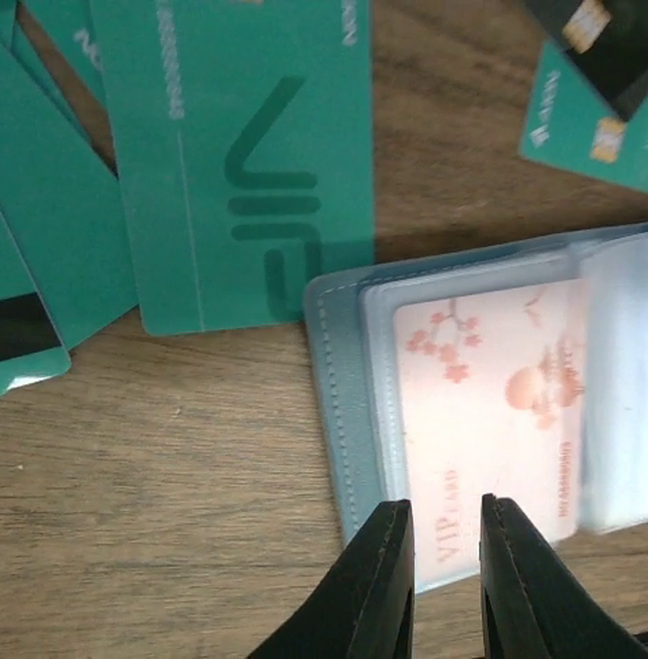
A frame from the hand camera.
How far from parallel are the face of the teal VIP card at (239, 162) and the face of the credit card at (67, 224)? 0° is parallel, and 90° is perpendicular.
1 degree
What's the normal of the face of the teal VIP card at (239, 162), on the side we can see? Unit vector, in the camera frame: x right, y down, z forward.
(0.17, 0.28, -0.94)
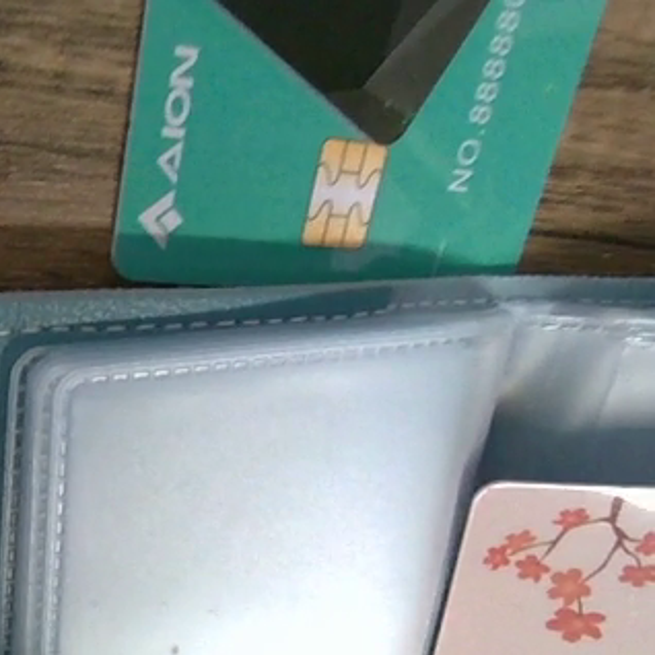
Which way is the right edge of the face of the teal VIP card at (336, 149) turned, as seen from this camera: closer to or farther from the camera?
farther from the camera
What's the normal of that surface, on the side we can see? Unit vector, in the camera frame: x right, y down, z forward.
(0.59, 0.26, -0.77)
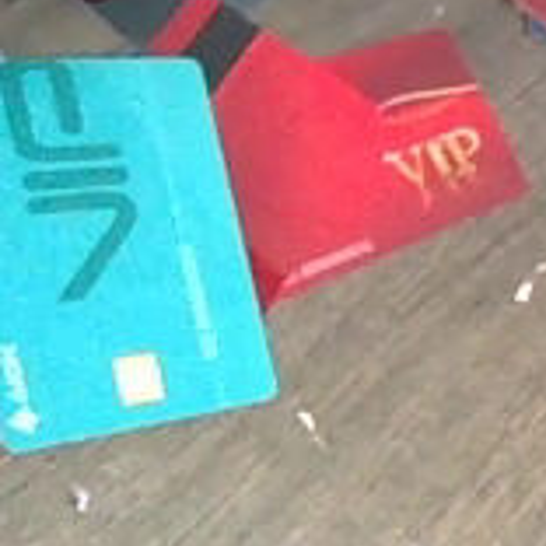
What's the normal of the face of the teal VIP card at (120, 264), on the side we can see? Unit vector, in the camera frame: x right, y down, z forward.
(0.41, -0.27, -0.87)
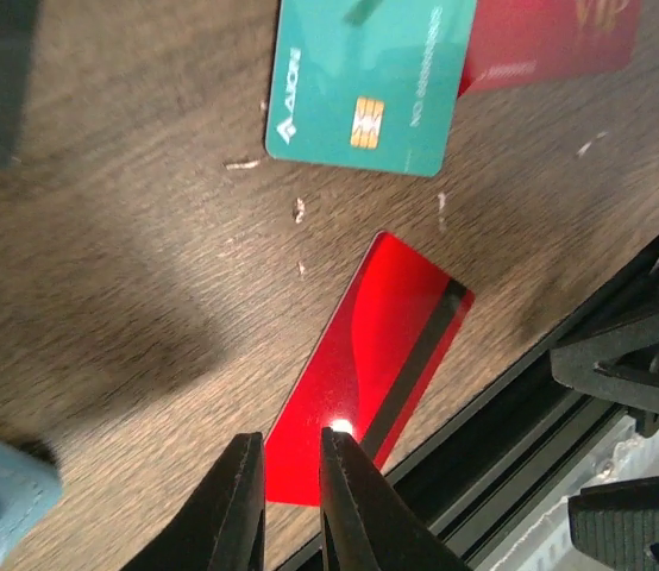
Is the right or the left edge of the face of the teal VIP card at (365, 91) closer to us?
the left edge
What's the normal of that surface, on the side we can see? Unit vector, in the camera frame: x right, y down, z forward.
(0.55, 0.31, -0.77)
